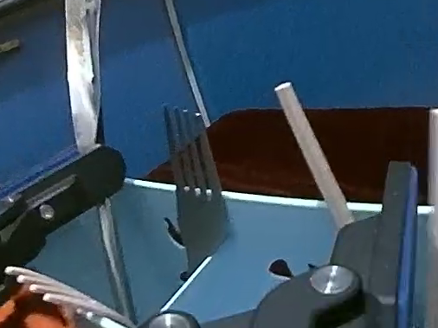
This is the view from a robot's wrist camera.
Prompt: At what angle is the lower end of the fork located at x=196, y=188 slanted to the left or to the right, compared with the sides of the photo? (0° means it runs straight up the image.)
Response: 9 deg right

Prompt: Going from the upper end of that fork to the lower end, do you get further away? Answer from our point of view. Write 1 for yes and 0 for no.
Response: 1

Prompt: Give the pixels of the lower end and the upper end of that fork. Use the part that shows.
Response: x=211, y=269 and x=184, y=105

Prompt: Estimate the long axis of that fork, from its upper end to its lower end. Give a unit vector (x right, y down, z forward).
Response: [0.11, 0.91, 0.39]

